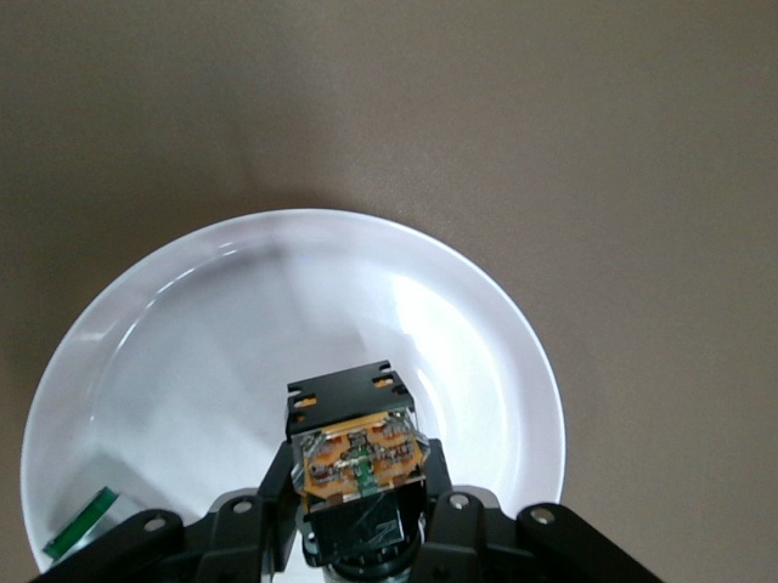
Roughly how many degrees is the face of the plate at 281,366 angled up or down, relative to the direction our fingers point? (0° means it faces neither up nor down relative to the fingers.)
1 degree down
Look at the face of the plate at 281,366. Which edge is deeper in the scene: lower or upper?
lower
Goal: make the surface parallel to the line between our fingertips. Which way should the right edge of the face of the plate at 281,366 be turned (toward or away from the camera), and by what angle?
turn it 7 degrees toward the camera
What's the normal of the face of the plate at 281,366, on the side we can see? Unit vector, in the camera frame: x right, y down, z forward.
x=0.13, y=0.12, z=-0.98
